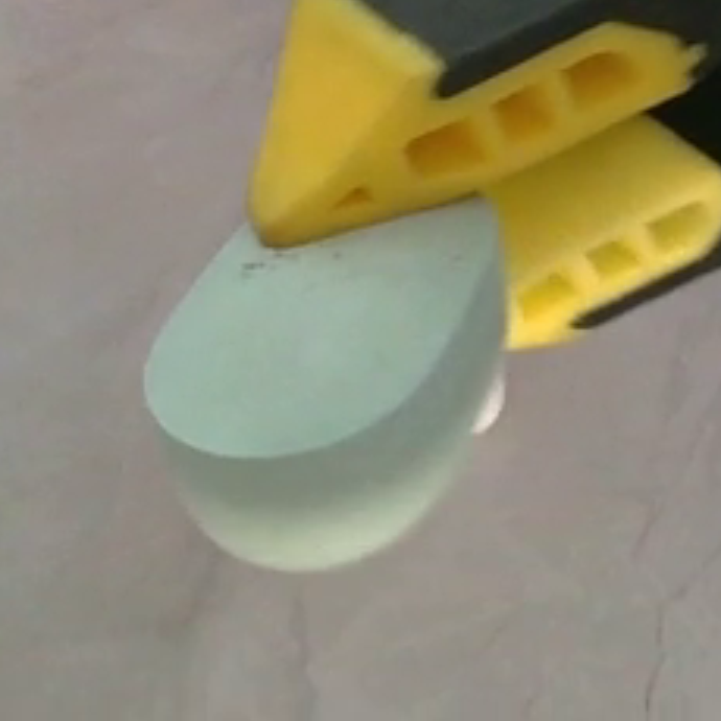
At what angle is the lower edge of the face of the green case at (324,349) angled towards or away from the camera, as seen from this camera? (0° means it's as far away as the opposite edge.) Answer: Towards the camera by 38 degrees
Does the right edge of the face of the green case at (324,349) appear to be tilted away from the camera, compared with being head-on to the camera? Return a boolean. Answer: False
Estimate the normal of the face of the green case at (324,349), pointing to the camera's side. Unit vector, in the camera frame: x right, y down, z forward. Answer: [-0.15, -0.60, -0.78]
